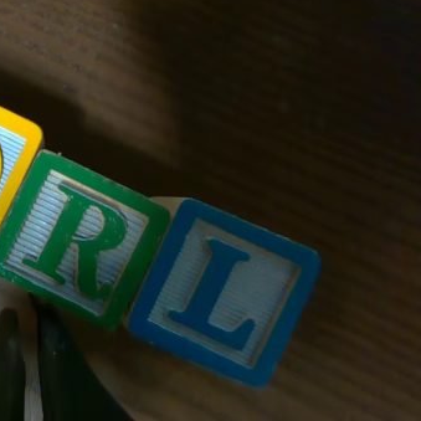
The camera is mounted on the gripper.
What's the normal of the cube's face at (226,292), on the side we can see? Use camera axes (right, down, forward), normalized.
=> [0.38, 0.02, -0.93]
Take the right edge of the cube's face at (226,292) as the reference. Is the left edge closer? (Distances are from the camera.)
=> Yes.
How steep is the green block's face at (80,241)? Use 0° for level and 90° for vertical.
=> 1 degree.
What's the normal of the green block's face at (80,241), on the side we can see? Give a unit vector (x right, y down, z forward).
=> [0.39, 0.04, -0.92]
